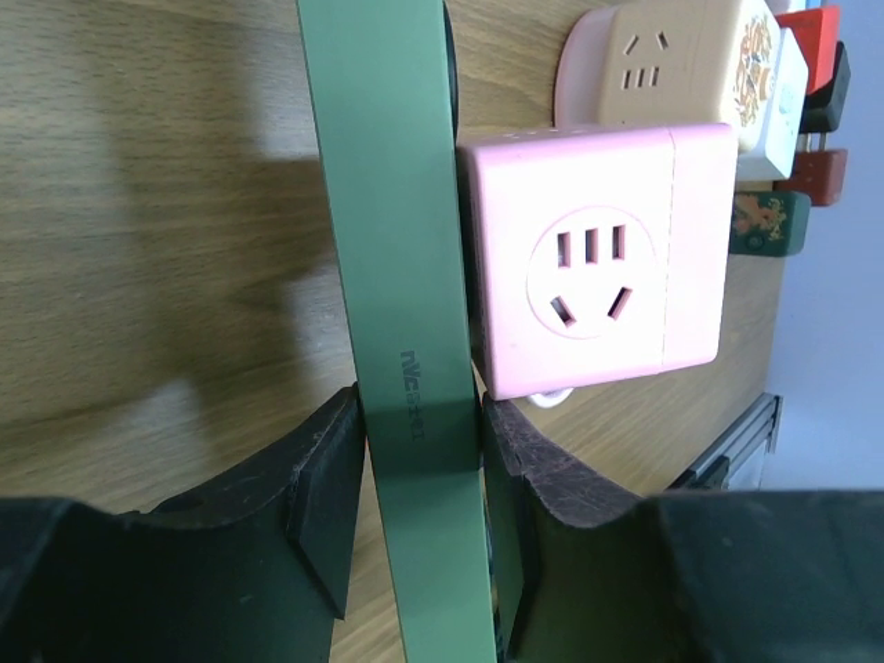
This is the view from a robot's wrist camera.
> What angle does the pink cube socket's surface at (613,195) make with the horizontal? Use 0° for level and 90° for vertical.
38 degrees
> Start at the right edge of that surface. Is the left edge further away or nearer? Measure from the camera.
nearer
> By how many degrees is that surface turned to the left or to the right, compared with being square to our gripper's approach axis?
right by 10 degrees
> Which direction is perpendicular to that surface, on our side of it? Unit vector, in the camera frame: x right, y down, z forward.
[0.14, 0.32, -0.94]
